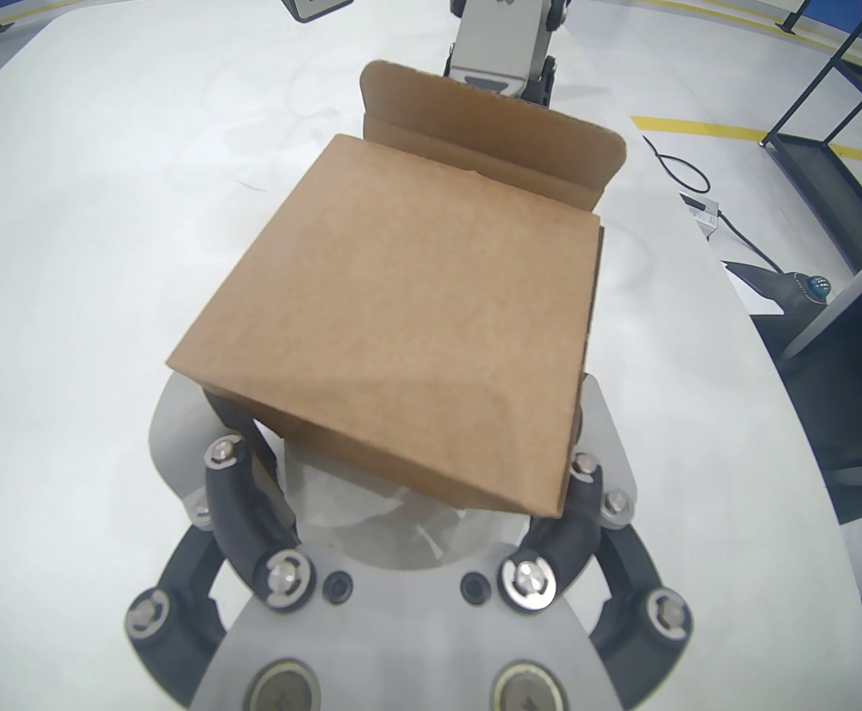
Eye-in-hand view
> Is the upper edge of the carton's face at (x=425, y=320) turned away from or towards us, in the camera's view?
Away.
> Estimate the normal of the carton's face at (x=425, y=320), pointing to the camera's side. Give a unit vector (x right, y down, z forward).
(0.12, -0.39, -0.91)
